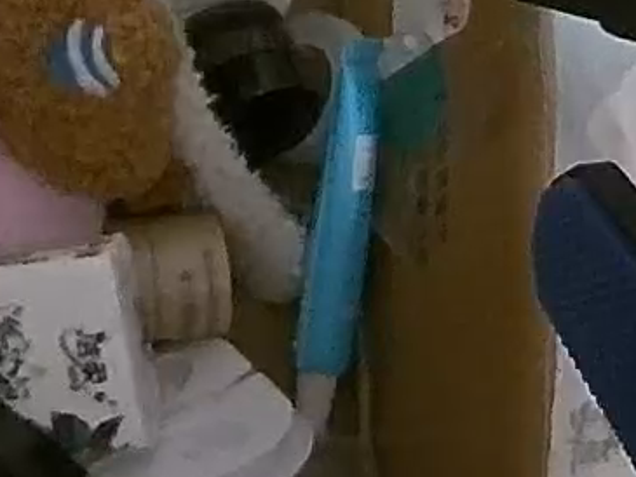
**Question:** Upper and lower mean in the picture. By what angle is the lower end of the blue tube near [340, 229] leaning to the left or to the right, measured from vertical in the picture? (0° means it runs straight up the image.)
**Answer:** Left by 7°.

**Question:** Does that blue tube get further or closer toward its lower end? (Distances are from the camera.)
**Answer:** Further.

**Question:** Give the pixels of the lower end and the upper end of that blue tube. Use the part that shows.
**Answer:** [312, 418] and [362, 38]

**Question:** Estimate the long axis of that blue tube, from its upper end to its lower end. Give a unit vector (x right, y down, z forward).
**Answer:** [-0.11, 0.97, 0.21]

